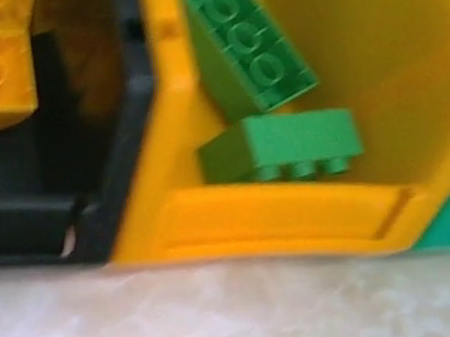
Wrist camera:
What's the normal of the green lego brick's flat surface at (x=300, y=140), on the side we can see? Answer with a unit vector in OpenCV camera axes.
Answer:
x=0.54, y=-0.32, z=-0.78
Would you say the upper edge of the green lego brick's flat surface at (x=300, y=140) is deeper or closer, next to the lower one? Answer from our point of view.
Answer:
deeper
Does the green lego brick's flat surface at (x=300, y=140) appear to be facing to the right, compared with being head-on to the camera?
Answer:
yes
